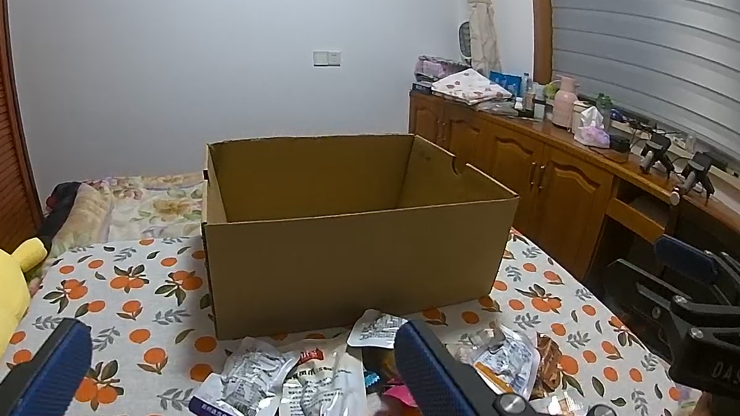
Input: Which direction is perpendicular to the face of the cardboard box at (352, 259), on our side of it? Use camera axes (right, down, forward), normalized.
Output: [0.37, 0.46, -0.81]
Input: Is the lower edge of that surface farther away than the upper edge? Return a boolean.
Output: true
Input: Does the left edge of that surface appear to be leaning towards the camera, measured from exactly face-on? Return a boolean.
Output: true
